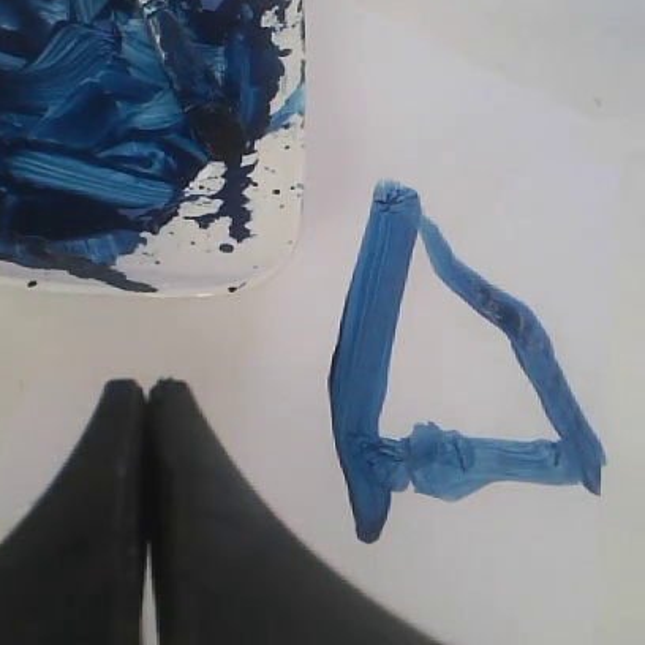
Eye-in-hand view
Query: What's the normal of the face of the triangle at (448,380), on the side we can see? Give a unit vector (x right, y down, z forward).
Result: [0.44, -0.34, -0.83]
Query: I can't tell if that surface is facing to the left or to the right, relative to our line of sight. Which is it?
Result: right
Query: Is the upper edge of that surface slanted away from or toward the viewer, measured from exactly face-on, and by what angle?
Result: away by 20 degrees
